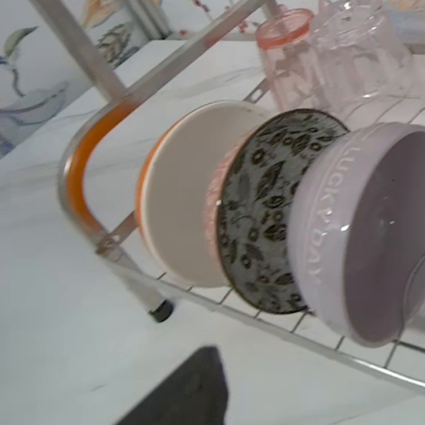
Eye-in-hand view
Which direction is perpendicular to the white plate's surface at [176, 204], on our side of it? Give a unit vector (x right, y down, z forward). x=0.47, y=0.07, z=-0.88
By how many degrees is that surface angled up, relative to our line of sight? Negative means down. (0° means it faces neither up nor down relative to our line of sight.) -4
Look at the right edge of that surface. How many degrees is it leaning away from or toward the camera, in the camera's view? Away from the camera by 25 degrees.
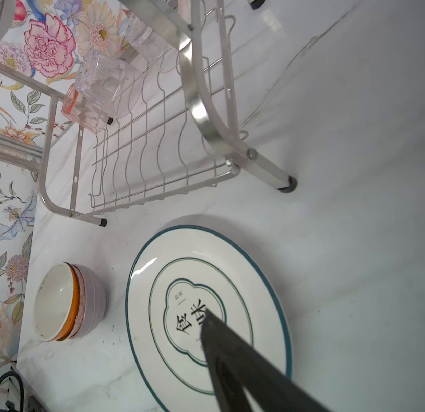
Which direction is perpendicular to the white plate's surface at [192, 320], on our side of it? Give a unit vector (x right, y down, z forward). x=-0.51, y=-0.19, z=-0.84
